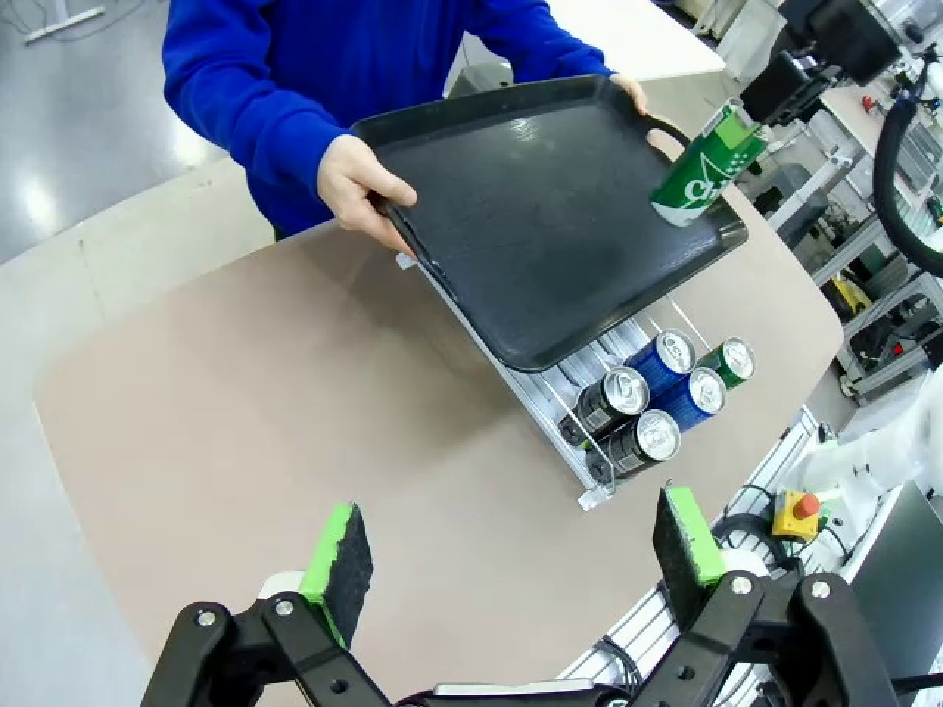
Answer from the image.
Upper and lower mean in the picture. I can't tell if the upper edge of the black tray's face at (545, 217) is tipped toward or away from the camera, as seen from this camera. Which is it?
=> away
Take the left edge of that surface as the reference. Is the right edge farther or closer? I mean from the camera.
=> farther
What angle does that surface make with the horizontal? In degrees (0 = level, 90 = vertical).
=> 2°
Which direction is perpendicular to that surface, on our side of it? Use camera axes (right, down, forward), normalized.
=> x=0.26, y=-0.40, z=-0.88
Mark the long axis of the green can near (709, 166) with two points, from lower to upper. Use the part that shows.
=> (663, 218) and (754, 114)
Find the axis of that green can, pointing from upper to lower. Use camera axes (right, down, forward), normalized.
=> x=-0.19, y=0.33, z=0.93
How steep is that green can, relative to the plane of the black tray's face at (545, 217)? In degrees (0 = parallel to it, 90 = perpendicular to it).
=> 84°
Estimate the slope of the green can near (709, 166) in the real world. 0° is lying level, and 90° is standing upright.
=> 82°
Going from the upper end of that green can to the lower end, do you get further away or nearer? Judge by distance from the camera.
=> further away
